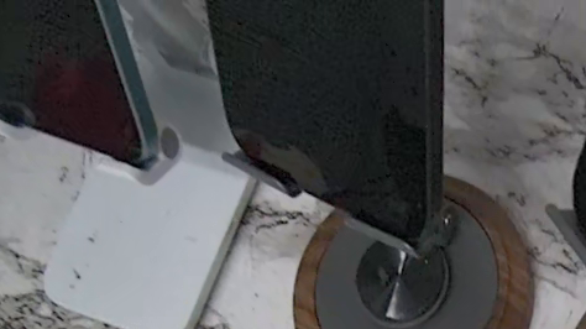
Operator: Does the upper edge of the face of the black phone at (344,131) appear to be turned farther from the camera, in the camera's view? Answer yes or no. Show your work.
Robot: Normal (right, down, forward): (-0.65, 0.37, -0.66)
Result: no
